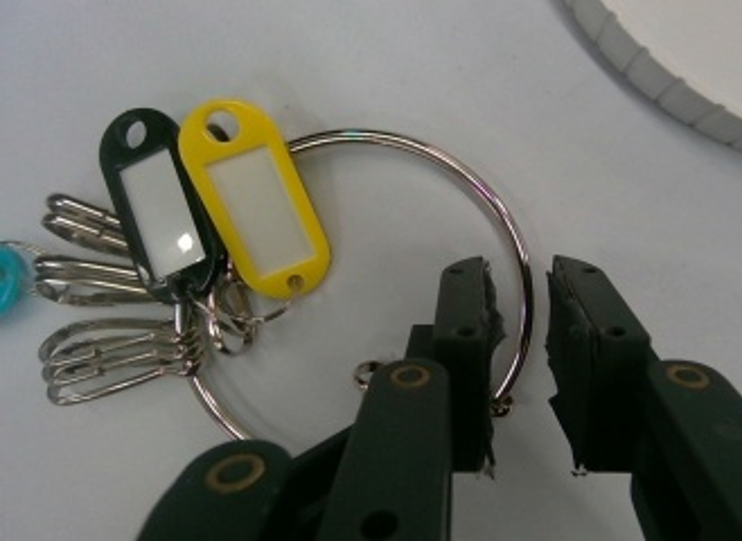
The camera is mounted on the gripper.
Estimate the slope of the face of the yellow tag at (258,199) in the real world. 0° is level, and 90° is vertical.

18°

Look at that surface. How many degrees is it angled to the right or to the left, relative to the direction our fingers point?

Right by 13°

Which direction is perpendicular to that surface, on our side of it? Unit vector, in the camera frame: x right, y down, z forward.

(0.03, 0.18, -0.98)

